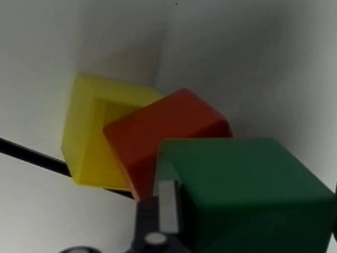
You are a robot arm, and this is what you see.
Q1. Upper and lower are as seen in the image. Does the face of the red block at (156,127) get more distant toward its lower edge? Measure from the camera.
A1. no

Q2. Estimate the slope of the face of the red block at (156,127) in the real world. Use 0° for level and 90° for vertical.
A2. 88°

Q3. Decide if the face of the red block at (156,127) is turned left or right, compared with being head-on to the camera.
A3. left

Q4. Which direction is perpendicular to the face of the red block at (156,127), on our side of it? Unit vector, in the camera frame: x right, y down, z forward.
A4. (-0.36, -0.80, -0.48)

